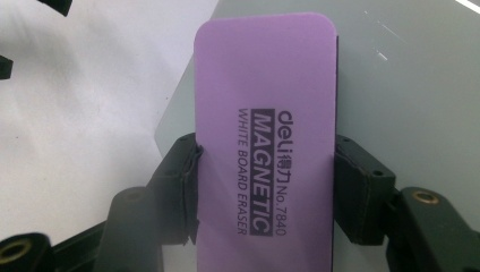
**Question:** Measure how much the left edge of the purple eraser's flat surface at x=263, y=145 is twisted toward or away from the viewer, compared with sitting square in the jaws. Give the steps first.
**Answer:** Normal (right, down, forward): x=-0.18, y=0.04, z=-0.98
Line between the fingertips: x=1.00, y=0.01, z=0.01
Result: Away from the viewer by 11°

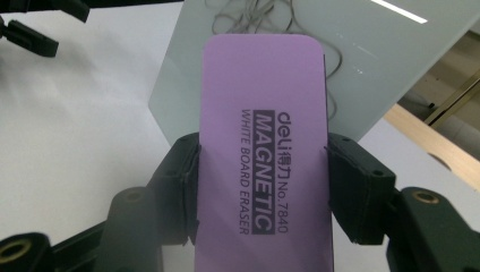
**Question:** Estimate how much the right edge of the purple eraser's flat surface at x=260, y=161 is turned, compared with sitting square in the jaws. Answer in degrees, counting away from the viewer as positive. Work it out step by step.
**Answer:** Normal (right, down, forward): x=-0.05, y=-0.10, z=-0.99
Line between the fingertips: x=1.00, y=0.01, z=0.01
Result: -3

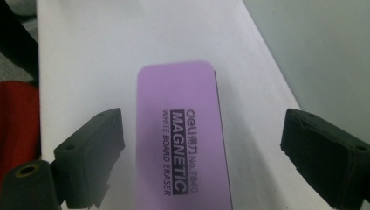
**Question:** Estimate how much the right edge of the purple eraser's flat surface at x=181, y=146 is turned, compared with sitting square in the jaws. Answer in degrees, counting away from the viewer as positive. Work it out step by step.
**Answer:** Normal (right, down, forward): x=-0.06, y=-0.34, z=-0.94
Line between the fingertips: x=1.00, y=0.01, z=0.01
Result: -4

